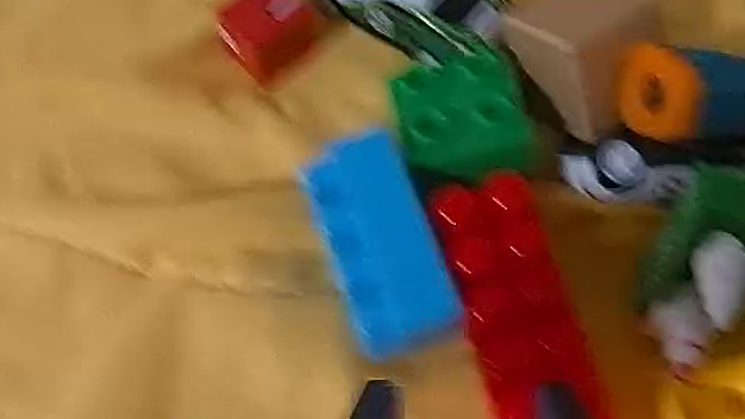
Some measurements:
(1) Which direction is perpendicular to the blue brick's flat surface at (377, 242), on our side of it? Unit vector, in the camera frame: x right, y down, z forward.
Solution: [-0.23, -0.41, -0.88]
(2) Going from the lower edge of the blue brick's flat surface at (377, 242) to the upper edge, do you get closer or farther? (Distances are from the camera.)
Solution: Farther
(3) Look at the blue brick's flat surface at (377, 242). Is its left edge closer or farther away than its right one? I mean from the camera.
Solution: Farther away
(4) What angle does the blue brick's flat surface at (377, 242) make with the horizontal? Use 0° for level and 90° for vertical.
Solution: 6 deg
